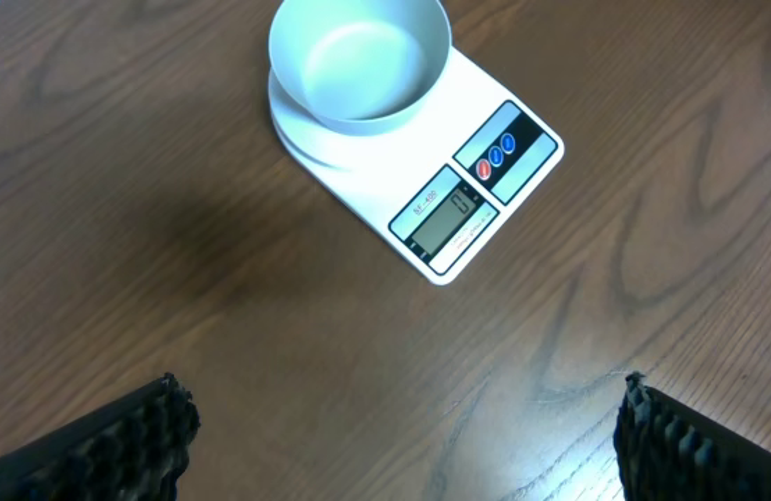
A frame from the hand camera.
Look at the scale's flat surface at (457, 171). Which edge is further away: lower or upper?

the upper edge

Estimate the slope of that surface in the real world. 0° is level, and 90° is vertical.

6°

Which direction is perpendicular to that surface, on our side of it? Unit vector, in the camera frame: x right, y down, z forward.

(0.03, -0.14, -0.99)

